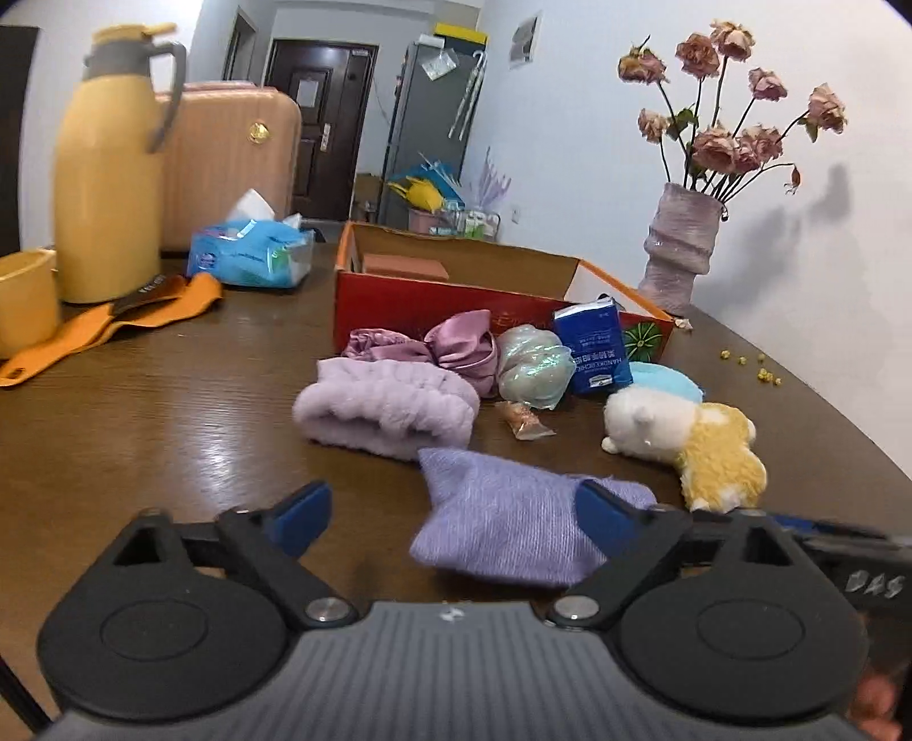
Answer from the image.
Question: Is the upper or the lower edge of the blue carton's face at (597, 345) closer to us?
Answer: upper

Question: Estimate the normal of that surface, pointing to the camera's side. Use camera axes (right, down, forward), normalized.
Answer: [-0.25, 0.45, -0.86]

